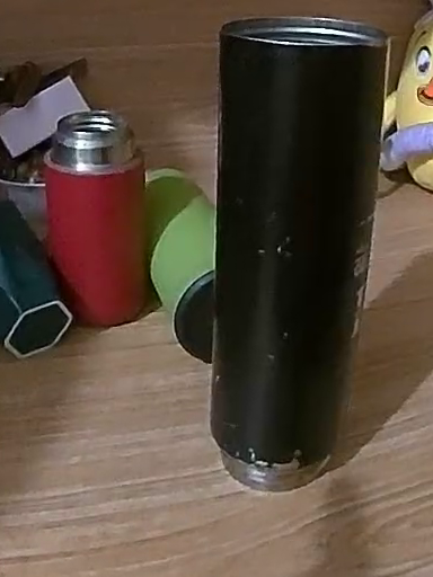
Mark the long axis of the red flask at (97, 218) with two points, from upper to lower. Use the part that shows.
(92, 112) and (104, 325)
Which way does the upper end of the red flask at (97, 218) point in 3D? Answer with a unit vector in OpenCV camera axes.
(0.01, -0.88, -0.48)
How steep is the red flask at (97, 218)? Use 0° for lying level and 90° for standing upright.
87 degrees
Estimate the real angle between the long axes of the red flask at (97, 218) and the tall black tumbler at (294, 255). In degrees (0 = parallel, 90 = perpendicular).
2 degrees
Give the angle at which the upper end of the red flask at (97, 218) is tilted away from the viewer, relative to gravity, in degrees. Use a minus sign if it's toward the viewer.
3
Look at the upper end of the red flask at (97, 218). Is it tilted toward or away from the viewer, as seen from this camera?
toward
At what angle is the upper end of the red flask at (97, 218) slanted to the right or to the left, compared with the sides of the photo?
3 degrees left
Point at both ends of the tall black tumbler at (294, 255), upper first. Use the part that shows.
(307, 18) and (270, 490)
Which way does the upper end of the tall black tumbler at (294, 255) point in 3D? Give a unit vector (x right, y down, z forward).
(0.02, -0.87, -0.50)
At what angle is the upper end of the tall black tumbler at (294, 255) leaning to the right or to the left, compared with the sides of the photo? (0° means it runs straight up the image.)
4 degrees right
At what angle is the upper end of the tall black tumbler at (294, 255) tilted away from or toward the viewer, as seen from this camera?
31 degrees toward
